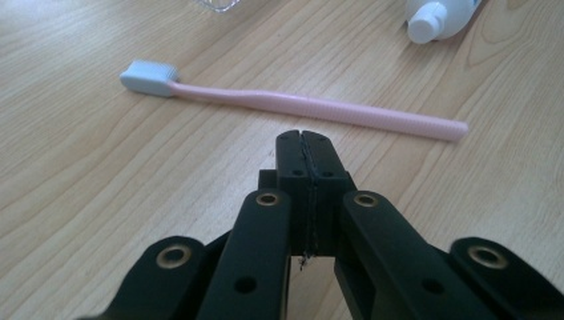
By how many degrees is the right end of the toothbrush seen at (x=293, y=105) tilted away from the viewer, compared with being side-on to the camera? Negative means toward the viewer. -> -1
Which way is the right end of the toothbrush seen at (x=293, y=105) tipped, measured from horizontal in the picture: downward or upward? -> downward
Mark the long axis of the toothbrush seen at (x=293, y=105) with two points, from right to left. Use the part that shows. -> (x=467, y=133) and (x=120, y=78)
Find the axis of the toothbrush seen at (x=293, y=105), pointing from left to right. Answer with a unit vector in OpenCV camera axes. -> x=0.99, y=0.16, z=-0.02
